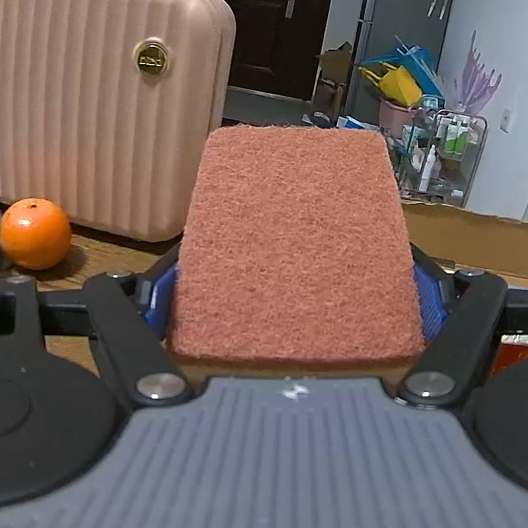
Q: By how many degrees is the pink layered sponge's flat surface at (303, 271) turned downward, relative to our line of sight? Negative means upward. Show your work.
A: Normal (right, down, forward): [-0.02, -0.58, -0.81]
Result: -35
